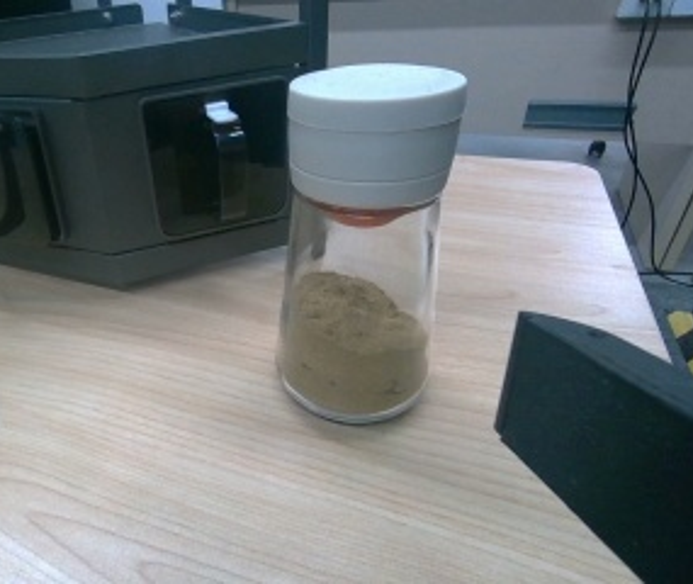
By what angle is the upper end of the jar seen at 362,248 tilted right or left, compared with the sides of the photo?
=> Right by 2°
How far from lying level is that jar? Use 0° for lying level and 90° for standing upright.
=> 86°
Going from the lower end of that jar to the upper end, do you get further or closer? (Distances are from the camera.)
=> Closer
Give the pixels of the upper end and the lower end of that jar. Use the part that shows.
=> 368,64 and 356,423
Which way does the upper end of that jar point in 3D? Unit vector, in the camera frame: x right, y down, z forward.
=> [0.02, -0.88, -0.48]
